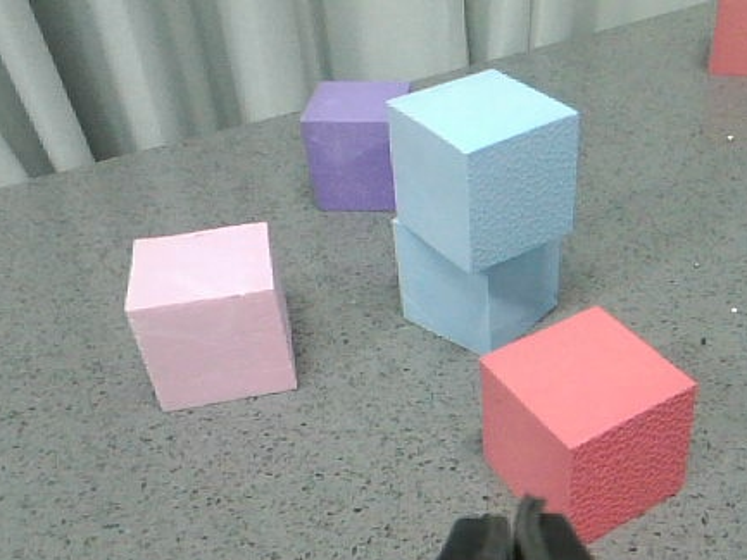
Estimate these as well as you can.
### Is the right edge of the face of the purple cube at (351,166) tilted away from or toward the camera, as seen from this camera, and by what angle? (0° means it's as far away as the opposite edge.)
Toward by 13°.

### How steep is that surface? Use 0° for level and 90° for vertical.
90°.

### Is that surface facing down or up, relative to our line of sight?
Down.

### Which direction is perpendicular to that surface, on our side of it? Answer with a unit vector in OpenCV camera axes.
(-0.18, 0.57, -0.80)

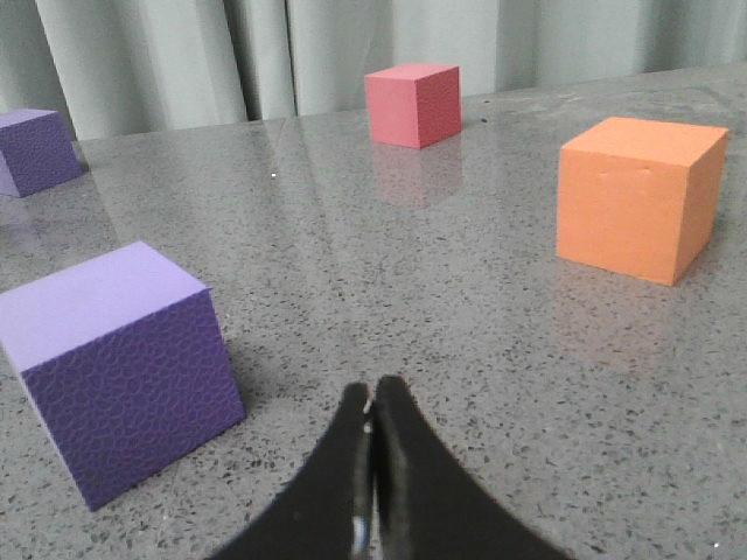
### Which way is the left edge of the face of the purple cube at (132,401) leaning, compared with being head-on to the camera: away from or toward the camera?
Toward.

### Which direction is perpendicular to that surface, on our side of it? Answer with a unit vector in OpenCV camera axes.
(0.65, 0.31, -0.69)

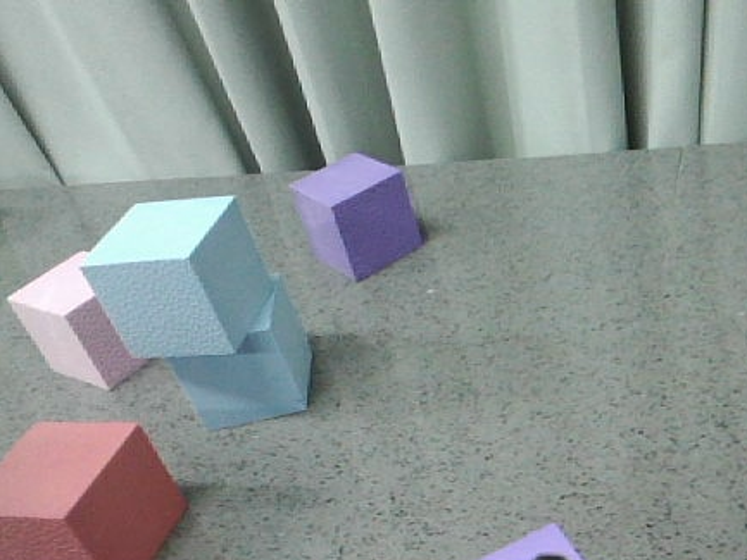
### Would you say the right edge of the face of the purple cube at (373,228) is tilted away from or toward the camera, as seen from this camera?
Away.

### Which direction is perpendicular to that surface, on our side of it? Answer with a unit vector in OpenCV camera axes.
(0.54, 0.29, -0.79)

